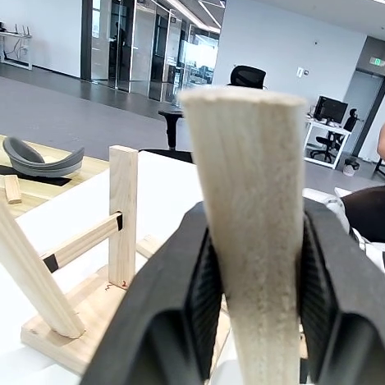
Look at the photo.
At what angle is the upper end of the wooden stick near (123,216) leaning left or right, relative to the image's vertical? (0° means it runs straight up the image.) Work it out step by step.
Ends: upper (124,147); lower (122,289)
Result: Right by 1°

